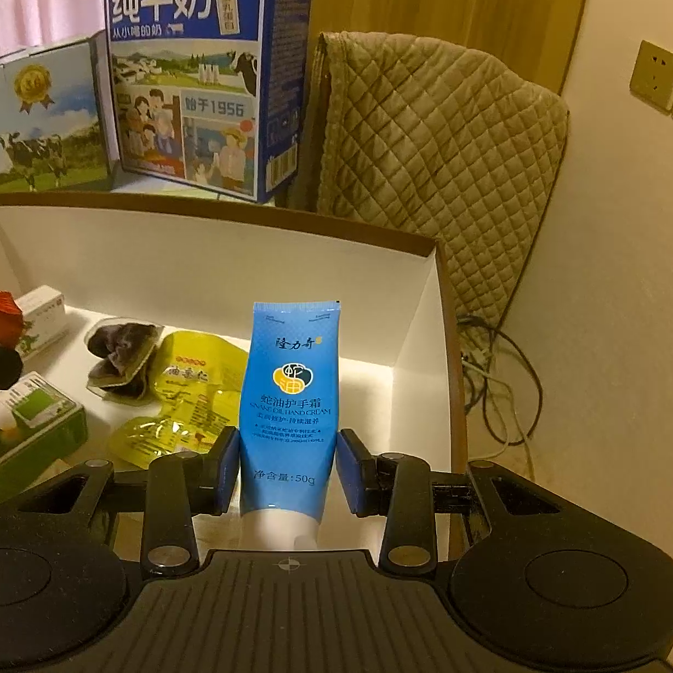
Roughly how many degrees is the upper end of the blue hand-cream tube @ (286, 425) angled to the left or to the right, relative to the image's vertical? 3 deg to the right
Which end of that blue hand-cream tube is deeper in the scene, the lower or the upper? the upper end
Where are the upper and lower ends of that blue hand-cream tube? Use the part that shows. (293, 298) and (279, 551)
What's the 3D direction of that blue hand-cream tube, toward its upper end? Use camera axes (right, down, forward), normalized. [-0.03, -0.73, 0.68]
